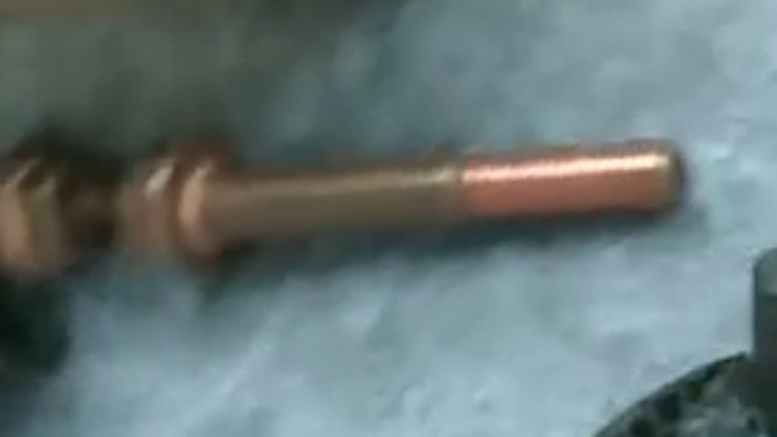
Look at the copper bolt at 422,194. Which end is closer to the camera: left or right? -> The right end.
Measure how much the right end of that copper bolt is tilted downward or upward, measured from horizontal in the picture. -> 5 degrees upward.
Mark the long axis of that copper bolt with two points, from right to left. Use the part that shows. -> 683,171 and 116,221
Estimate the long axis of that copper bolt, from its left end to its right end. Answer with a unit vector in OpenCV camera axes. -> [0.88, -0.07, -0.48]
